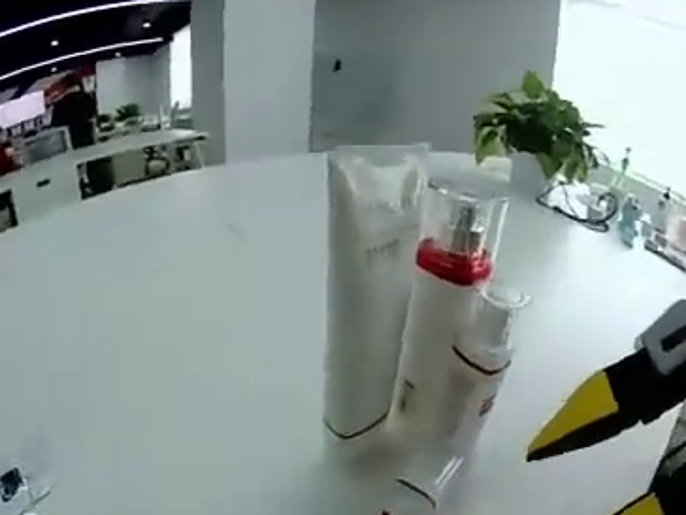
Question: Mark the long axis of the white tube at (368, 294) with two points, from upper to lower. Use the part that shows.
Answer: (379, 142) and (352, 448)

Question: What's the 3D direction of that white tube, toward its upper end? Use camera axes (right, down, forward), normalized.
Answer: x=0.05, y=-0.93, z=-0.35

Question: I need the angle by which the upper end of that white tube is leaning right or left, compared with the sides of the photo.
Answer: right by 5°

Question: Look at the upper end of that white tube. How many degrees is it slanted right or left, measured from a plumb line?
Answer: left by 1°

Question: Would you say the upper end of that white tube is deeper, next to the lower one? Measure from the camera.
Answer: nope

